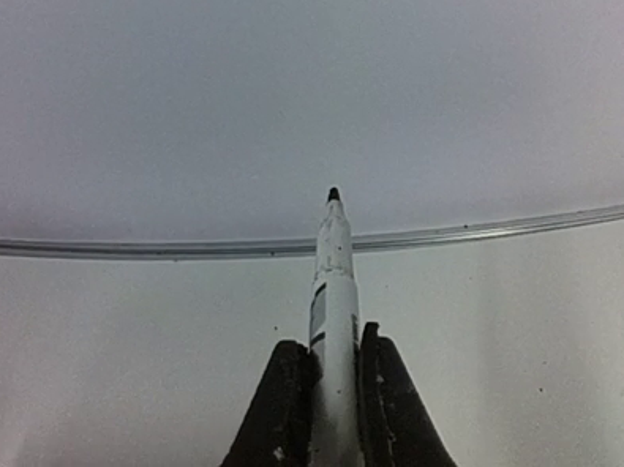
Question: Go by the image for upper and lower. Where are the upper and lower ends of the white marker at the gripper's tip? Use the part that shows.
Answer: (x=339, y=188) and (x=333, y=466)

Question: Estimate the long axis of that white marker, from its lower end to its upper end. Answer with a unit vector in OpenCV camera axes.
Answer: [0.05, -0.56, 0.83]

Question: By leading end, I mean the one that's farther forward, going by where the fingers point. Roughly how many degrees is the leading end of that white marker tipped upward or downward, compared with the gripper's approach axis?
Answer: downward by 7 degrees

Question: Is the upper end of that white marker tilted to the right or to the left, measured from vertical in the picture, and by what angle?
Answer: to the right by 1 degree

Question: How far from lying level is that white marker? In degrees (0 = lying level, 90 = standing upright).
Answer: 11 degrees

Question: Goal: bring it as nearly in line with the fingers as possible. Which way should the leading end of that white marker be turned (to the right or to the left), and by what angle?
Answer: turn it to the left by 1 degree

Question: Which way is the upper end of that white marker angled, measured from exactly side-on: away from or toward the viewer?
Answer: away from the viewer

